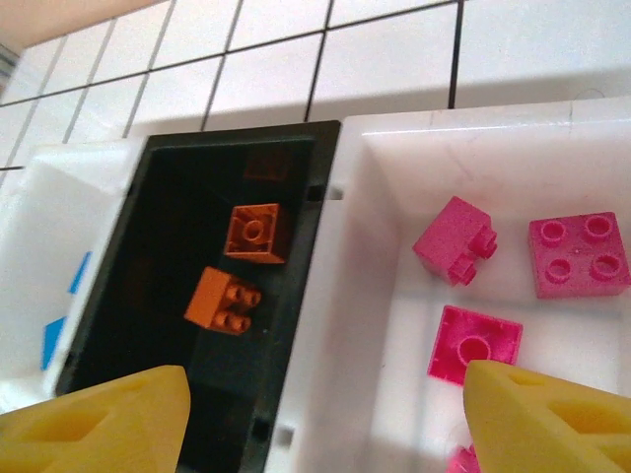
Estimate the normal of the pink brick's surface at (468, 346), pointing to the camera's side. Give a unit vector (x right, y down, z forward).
[-0.35, -0.27, -0.90]
